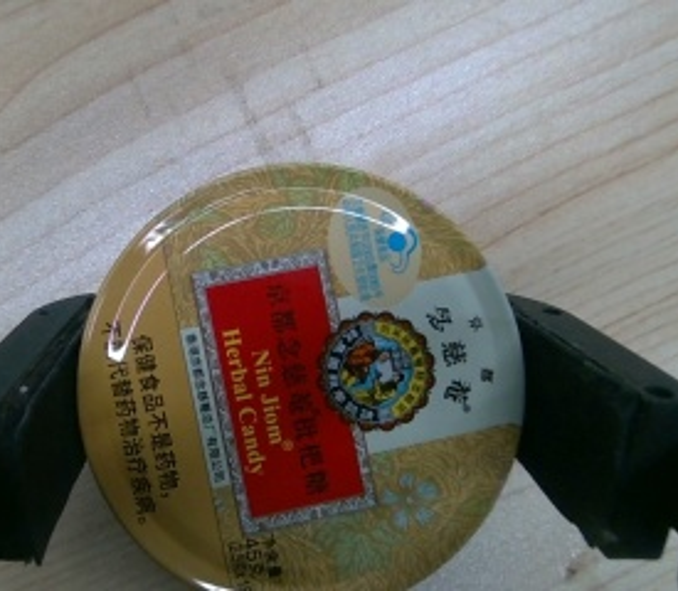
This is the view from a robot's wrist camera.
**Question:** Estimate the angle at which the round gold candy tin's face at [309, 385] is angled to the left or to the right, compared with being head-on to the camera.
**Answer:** To the right by 9°

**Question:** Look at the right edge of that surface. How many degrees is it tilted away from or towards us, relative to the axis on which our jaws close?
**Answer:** Away from us by 2°

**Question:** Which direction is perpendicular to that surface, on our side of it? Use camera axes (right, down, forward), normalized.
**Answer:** x=0.21, y=-0.04, z=-0.98

